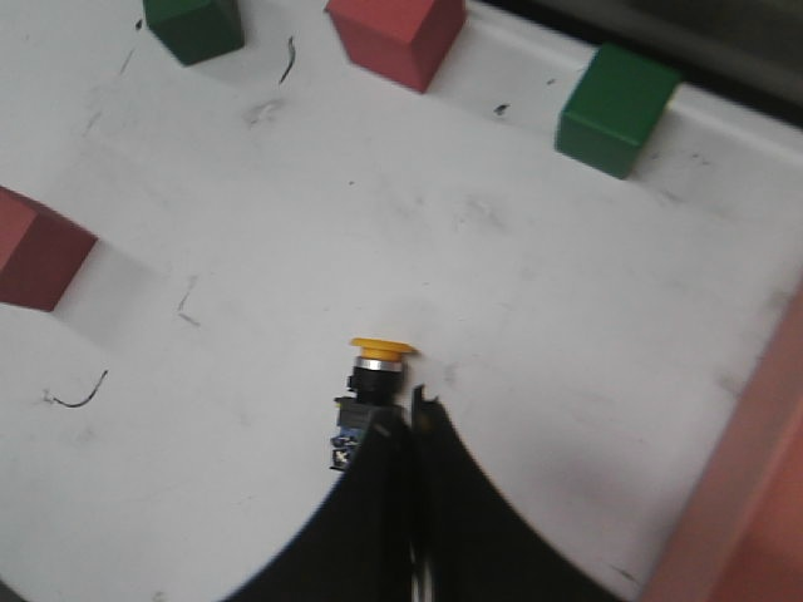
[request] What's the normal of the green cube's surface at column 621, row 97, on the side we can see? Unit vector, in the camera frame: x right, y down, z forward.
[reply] x=-0.21, y=-0.12, z=-0.97
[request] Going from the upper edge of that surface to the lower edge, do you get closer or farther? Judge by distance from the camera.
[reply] closer
